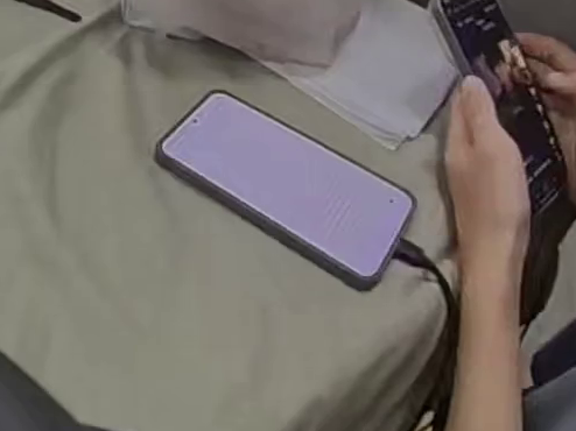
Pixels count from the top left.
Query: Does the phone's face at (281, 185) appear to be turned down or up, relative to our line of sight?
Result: Up
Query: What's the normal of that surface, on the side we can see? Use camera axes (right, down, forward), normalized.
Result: (0.29, -0.61, -0.73)
